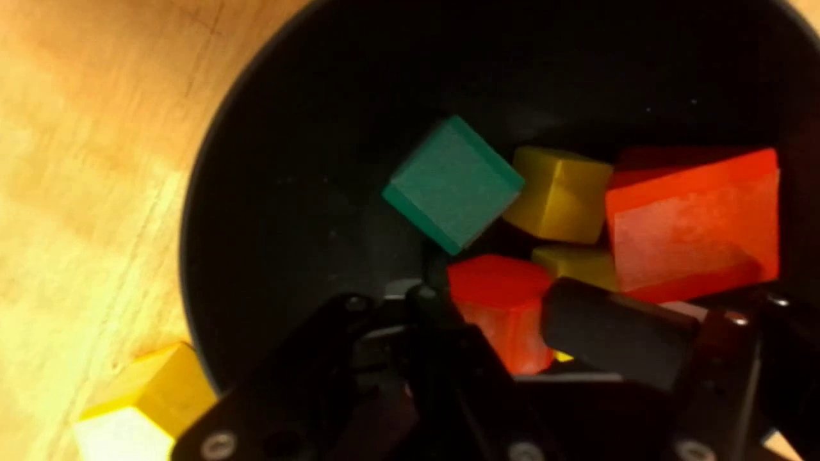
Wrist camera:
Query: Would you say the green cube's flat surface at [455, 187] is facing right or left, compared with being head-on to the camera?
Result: Right.
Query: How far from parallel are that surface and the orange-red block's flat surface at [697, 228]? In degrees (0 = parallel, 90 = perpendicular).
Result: 20 deg.
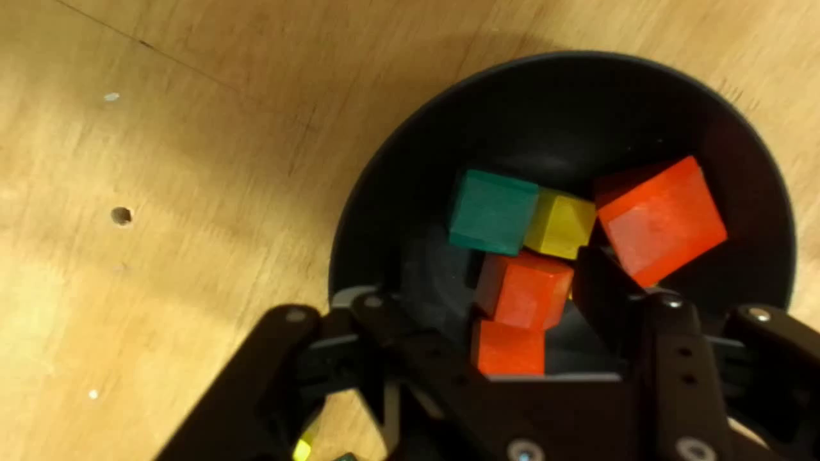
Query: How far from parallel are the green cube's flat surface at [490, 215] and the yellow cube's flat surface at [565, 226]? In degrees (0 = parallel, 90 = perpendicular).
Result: 5 deg.
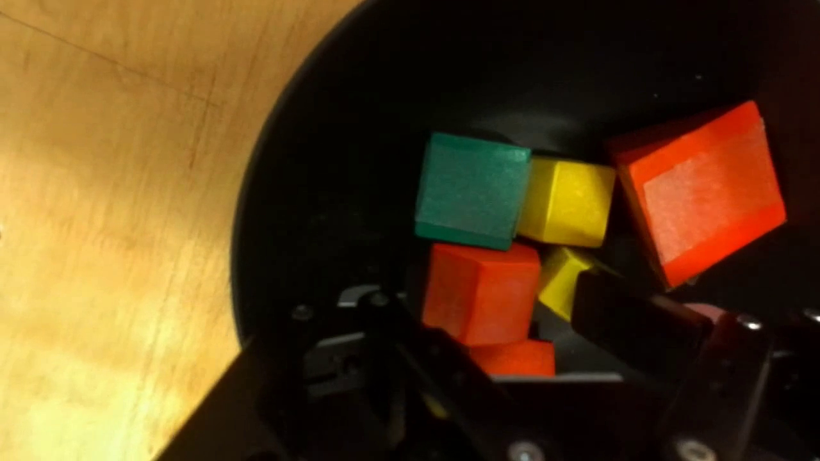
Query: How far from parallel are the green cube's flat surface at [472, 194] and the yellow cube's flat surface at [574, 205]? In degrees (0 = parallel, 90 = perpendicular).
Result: 15 deg.
